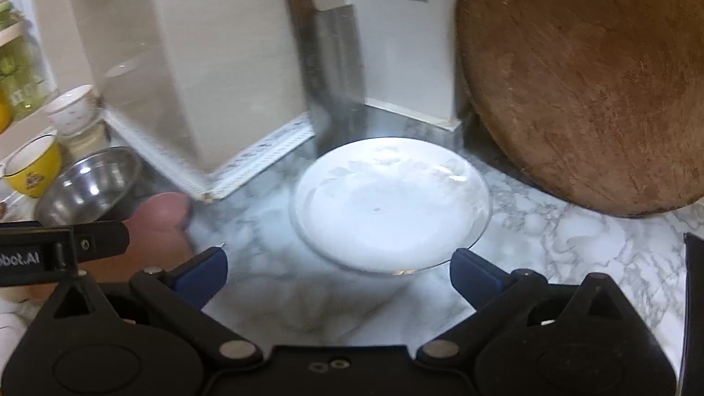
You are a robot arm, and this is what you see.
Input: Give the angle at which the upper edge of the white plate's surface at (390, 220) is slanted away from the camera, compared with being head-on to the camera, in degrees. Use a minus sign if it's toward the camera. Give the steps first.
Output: Normal (right, down, forward): x=-0.05, y=-0.73, z=-0.68
Result: 44
